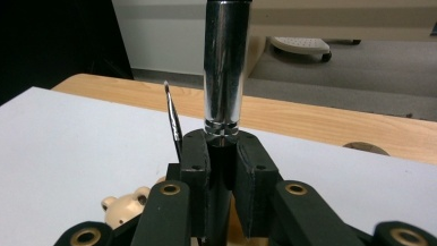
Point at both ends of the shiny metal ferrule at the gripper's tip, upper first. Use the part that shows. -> (227, 1) and (221, 142)
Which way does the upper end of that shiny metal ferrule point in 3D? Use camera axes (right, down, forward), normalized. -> (0.03, -0.90, -0.42)
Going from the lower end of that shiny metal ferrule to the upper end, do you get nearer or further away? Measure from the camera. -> Nearer.
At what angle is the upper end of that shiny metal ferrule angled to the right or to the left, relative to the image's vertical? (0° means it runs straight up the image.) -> 2 degrees right.
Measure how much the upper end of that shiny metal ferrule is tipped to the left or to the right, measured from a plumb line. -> 6 degrees right.
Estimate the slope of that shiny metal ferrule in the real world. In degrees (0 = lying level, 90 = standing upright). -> 75 degrees.
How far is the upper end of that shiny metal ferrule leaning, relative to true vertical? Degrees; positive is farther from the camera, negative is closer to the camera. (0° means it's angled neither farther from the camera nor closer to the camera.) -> 13
